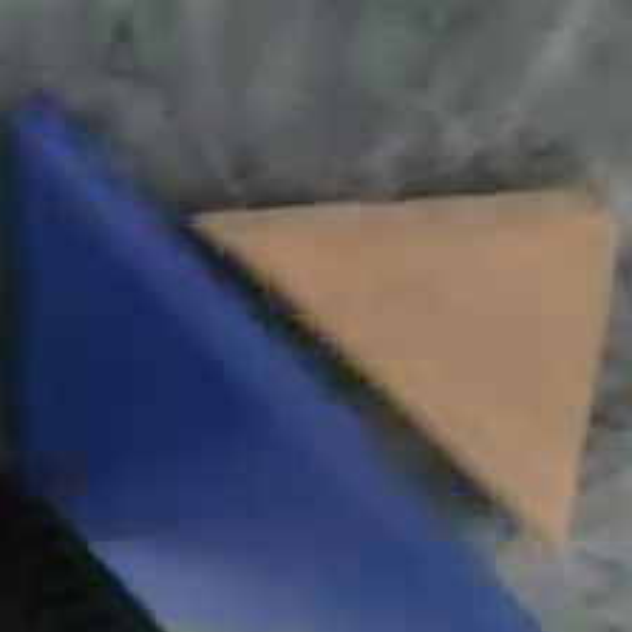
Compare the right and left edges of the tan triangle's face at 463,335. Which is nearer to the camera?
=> The left edge
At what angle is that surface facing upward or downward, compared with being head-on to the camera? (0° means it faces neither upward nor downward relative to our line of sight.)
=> 23° downward
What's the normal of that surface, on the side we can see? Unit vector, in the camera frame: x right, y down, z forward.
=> x=0.31, y=0.35, z=-0.88
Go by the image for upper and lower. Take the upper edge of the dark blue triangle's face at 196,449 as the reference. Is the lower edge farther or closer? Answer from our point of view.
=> Farther
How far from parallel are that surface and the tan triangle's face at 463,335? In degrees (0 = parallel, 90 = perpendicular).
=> 44°
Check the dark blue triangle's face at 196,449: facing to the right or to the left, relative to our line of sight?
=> To the left
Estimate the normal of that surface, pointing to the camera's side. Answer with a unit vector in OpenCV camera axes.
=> x=-0.43, y=0.36, z=-0.82
